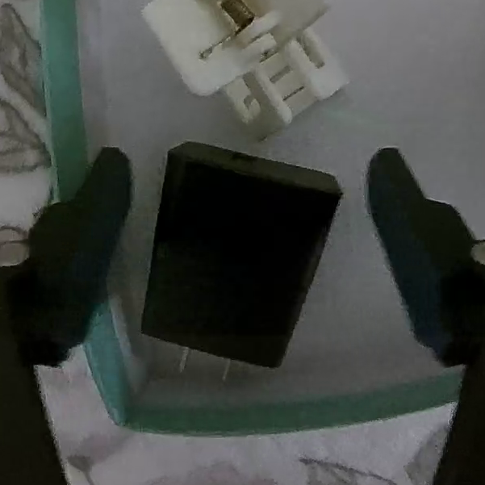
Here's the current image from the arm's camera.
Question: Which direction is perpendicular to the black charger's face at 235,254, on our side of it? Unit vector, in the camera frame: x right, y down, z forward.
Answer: x=-0.12, y=0.37, z=-0.92

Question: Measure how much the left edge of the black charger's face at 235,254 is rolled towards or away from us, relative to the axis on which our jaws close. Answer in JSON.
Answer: {"direction": "away", "degrees": 7}

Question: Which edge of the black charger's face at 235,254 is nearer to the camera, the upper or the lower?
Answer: the upper edge

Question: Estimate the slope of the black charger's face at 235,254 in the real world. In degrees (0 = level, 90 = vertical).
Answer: 8 degrees

